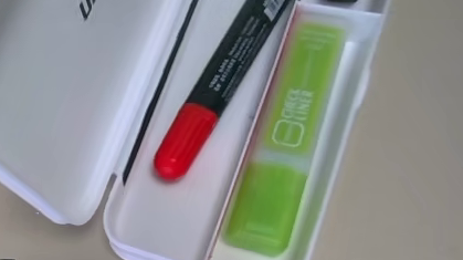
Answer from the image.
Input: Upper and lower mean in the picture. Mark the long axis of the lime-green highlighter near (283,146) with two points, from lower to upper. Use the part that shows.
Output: (250,251) and (322,23)
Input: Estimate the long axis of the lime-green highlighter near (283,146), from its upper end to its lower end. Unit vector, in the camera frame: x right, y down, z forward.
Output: [-0.26, 0.84, -0.48]
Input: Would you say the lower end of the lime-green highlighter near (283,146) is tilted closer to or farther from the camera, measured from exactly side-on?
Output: Closer
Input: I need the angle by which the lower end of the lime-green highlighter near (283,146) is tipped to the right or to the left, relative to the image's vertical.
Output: Left by 18 degrees
